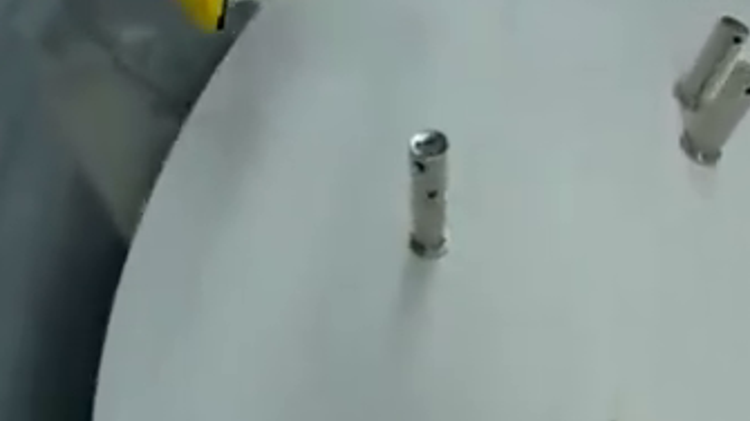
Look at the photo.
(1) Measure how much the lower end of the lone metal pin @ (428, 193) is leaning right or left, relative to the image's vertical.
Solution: 0 degrees.
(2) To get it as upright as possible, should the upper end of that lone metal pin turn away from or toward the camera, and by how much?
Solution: Turn it toward the camera by 1 degree.
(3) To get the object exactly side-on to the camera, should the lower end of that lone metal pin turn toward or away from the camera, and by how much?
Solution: Turn it toward the camera by 54 degrees.
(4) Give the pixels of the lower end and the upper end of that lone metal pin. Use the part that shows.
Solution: (428, 256) and (429, 130)
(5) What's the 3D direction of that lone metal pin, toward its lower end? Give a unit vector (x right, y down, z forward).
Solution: x=0.10, y=0.58, z=0.81
